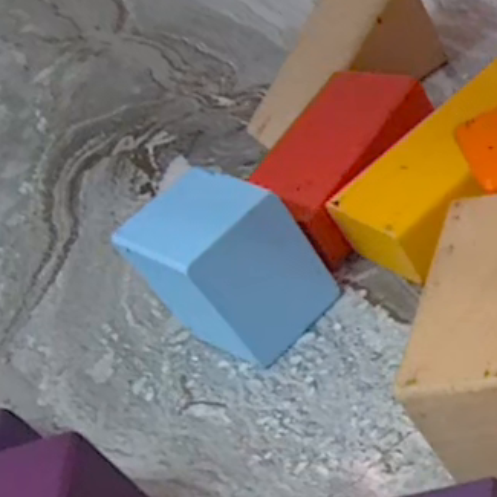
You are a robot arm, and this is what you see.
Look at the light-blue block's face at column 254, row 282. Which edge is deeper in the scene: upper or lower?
Lower.
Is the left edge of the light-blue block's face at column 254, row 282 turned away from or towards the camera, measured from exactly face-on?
Towards.
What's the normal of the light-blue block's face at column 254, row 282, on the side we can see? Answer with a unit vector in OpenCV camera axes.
(0.50, 0.16, -0.85)
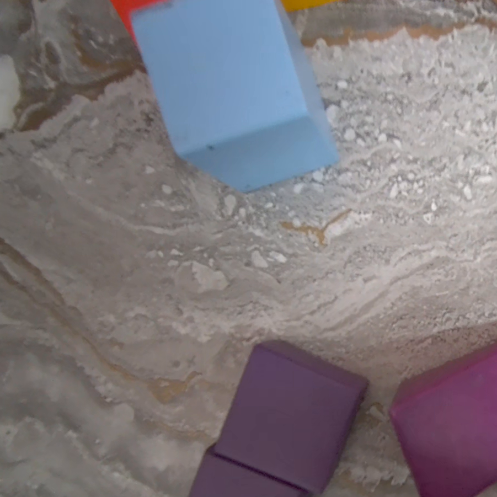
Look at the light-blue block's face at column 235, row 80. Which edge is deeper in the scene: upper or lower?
Upper.
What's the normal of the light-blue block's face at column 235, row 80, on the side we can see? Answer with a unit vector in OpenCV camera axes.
(-0.42, -0.08, -0.90)
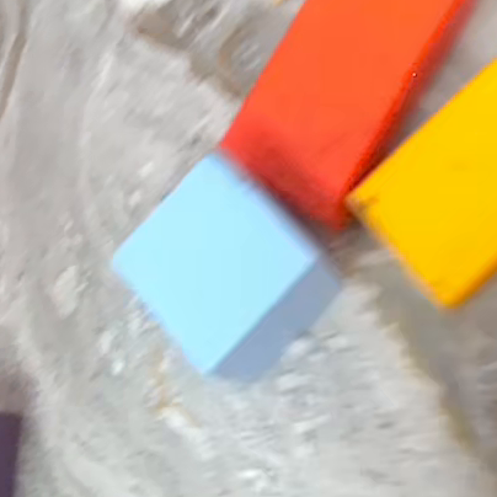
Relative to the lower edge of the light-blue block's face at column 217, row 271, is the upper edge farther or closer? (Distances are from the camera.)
Farther.
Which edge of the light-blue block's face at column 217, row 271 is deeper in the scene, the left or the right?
Left.
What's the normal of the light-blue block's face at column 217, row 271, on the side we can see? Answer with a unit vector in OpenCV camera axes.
(-0.31, -0.20, -0.93)
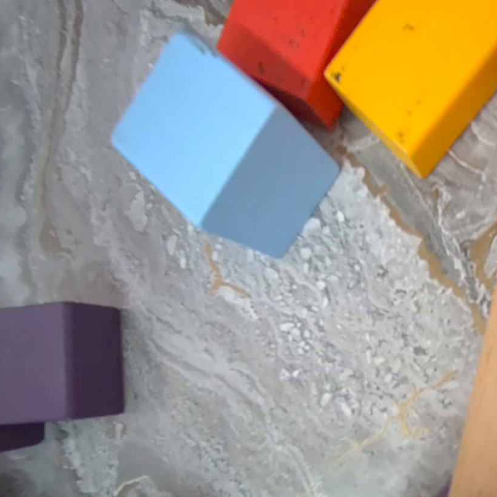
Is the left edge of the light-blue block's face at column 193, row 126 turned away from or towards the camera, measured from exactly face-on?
Away.
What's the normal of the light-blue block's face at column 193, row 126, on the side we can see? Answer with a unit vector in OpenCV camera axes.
(-0.61, -0.20, -0.77)
